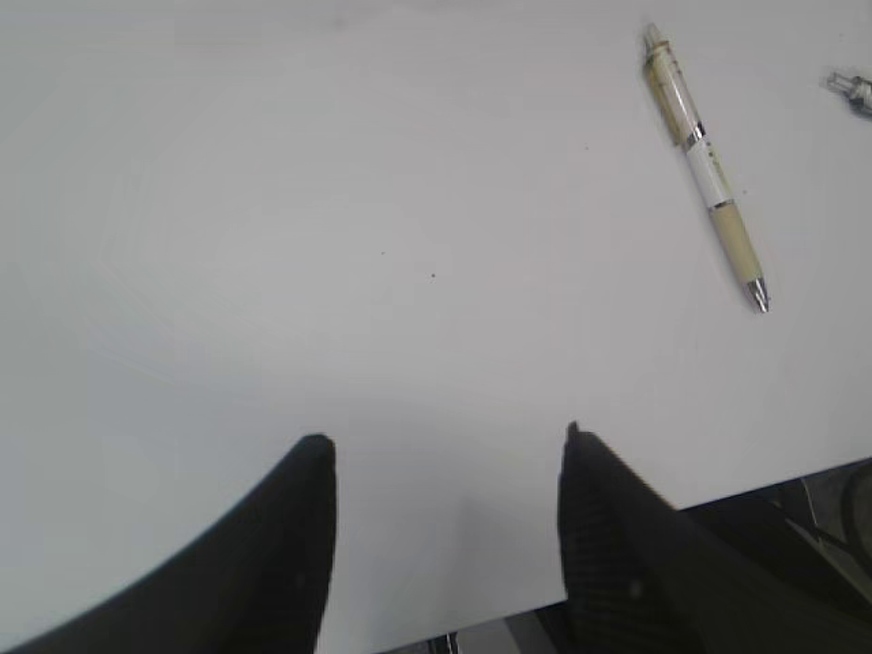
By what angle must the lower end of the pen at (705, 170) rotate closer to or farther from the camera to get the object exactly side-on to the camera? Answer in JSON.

{"turn": "farther", "degrees": 6}

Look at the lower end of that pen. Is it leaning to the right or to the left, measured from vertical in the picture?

right

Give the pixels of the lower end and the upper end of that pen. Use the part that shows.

(766, 312) and (644, 27)

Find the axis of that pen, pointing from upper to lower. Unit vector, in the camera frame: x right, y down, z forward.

[0.36, 0.93, -0.05]

